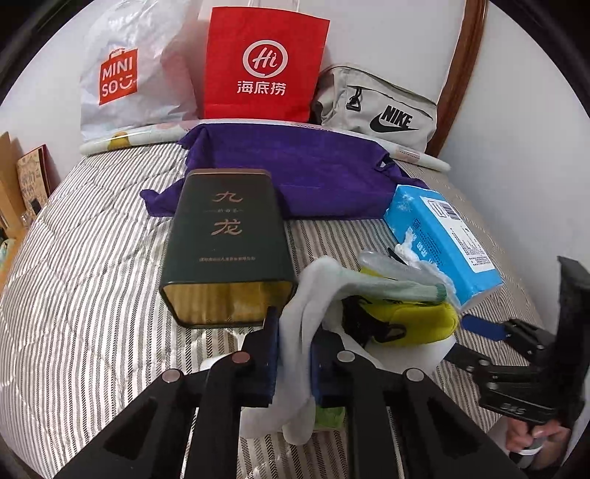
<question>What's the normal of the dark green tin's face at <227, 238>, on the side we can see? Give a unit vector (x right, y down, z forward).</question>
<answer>[0.19, -0.68, -0.70]</answer>
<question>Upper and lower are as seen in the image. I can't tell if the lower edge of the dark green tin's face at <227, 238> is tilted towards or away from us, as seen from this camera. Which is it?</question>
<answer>towards us</answer>
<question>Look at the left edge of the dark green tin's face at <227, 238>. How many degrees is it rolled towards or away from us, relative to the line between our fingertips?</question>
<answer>towards us by 10°</answer>
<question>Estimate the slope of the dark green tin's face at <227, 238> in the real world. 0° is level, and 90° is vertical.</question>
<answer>0°</answer>
